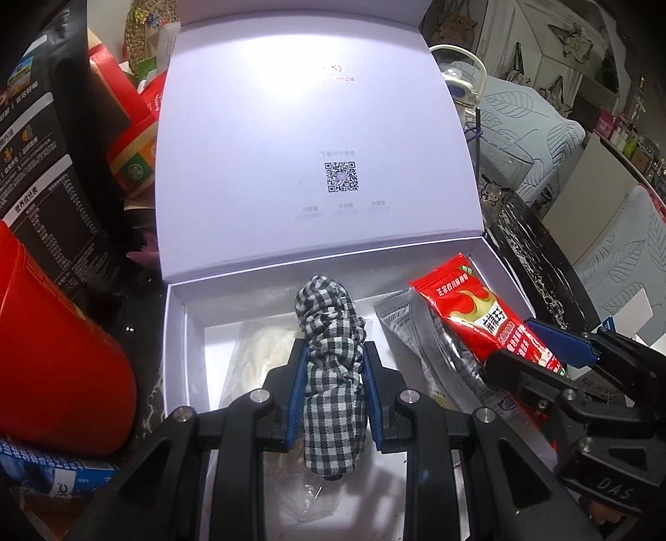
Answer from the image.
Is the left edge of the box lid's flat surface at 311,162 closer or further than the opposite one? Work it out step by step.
Normal (right, down, forward): [0.24, 0.03, -0.97]
Result: closer
